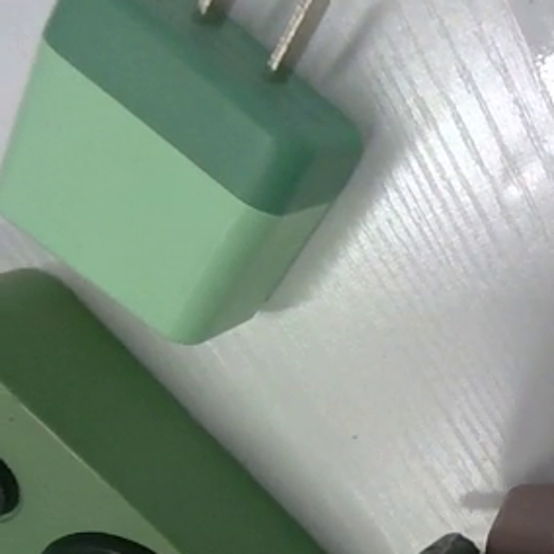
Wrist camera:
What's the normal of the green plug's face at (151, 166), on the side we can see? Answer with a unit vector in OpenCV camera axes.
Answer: x=-0.50, y=0.21, z=-0.84
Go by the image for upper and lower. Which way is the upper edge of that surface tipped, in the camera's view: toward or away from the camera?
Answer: toward
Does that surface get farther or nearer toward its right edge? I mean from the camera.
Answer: nearer
